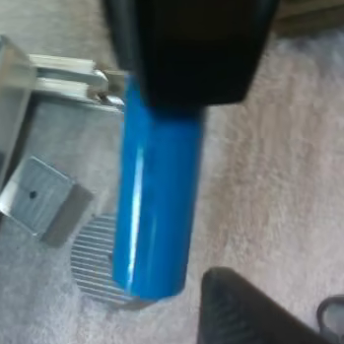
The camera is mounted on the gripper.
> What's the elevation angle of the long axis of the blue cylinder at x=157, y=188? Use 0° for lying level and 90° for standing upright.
38°
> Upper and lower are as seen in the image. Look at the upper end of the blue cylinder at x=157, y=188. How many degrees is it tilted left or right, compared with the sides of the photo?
Right by 4°
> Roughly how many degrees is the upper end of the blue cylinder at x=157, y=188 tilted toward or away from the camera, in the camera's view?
Toward by 29°
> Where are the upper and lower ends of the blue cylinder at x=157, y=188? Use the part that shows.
x=165, y=81 and x=149, y=299
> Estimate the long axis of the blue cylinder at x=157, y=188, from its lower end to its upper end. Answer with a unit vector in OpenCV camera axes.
[0.08, -0.89, -0.45]
